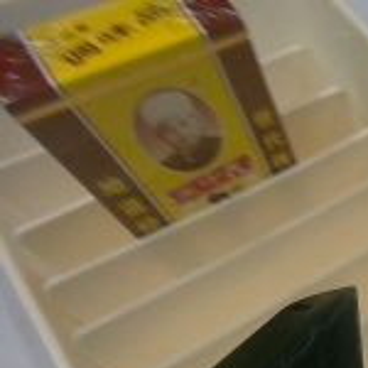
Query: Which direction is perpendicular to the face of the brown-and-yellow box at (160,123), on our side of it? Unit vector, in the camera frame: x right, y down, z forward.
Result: x=0.38, y=0.66, z=-0.65
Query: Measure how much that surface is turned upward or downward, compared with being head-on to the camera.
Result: 40° down
